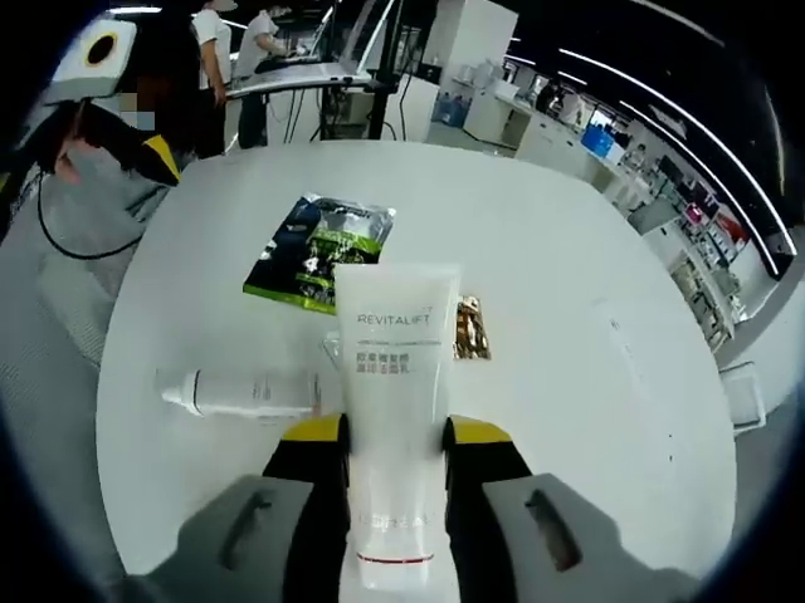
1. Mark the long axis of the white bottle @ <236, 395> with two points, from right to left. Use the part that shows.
<317, 396> and <157, 387>
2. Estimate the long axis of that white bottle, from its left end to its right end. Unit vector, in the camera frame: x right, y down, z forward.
[0.97, -0.02, 0.26]
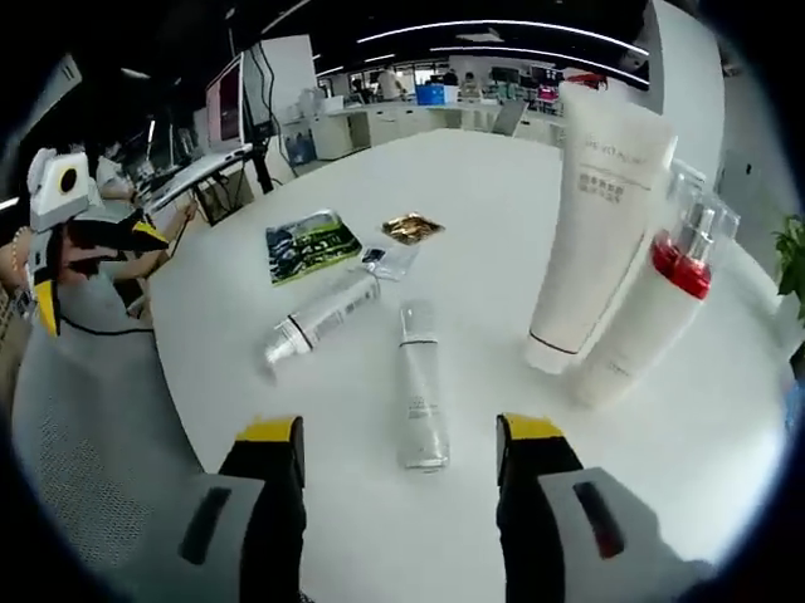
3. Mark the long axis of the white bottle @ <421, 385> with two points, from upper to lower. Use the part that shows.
<416, 299> and <425, 471>
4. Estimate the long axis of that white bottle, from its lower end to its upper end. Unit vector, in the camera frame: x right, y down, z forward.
[-0.01, -0.71, 0.70]
